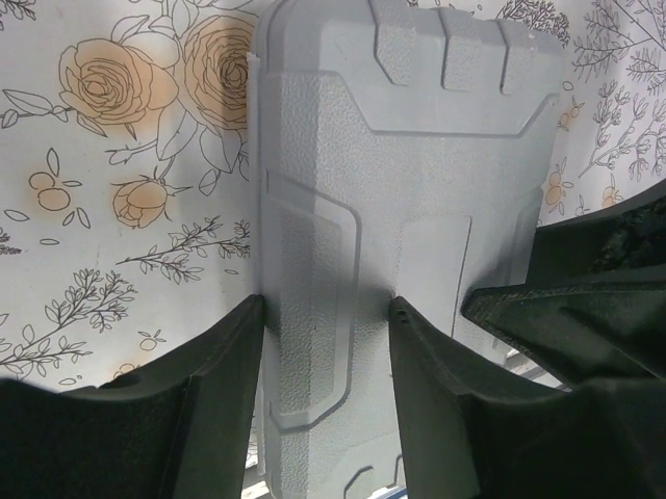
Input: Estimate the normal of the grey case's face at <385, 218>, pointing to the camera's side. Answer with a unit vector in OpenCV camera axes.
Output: x=0.44, y=0.30, z=-0.85
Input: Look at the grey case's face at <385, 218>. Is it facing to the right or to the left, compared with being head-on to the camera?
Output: To the right
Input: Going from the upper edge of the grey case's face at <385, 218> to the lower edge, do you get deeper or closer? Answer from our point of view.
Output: Deeper
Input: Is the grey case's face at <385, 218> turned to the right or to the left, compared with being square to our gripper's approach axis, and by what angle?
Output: 29° to the right
